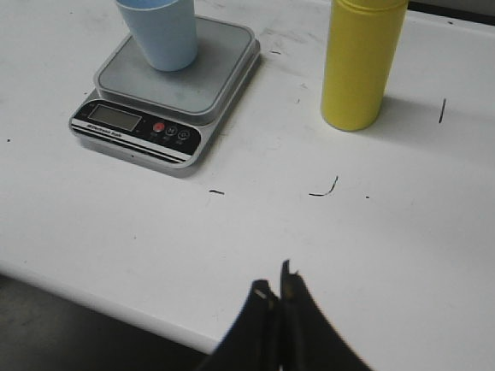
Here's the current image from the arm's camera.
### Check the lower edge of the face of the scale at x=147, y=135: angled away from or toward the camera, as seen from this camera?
Toward.

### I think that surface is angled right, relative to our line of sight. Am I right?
No.

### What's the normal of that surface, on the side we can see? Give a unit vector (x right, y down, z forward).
(-0.13, -0.45, -0.88)

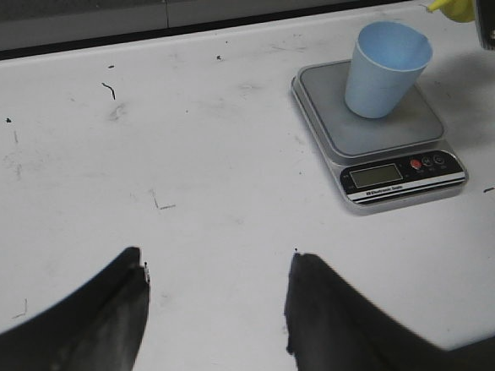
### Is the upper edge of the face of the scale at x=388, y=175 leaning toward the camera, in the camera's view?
No.

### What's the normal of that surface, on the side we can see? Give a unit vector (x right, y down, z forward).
(0.13, -0.45, -0.88)

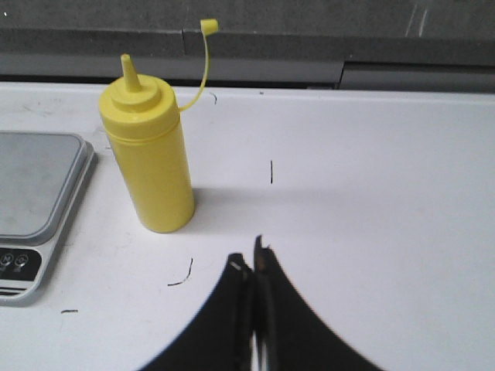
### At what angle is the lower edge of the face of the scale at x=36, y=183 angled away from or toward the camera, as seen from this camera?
Toward by 41°.

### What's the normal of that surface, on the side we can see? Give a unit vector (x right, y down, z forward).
(0.03, -0.61, -0.79)

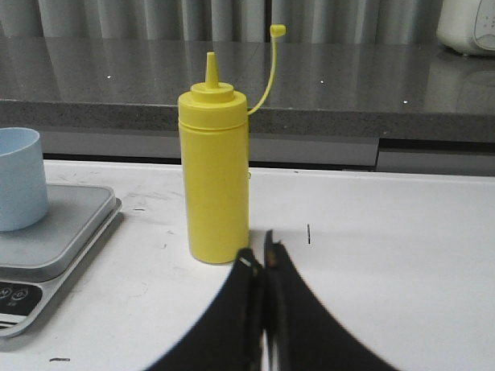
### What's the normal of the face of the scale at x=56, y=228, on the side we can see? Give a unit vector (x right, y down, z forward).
(0.01, -0.87, -0.48)

